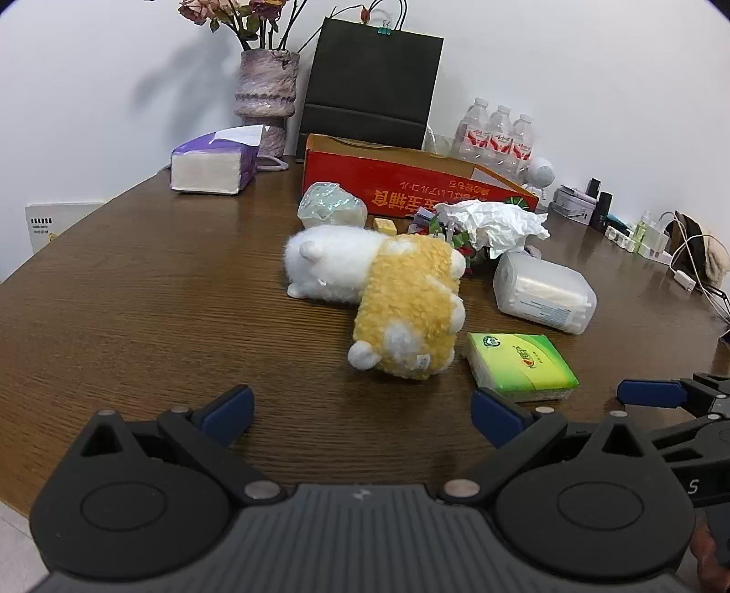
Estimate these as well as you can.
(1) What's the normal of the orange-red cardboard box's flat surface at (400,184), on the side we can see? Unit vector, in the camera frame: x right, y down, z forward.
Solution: [0.09, 0.58, -0.81]
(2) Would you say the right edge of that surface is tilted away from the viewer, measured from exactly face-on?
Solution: yes
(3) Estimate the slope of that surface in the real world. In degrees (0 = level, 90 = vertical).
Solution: 87°
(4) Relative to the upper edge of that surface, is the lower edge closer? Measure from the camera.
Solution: no
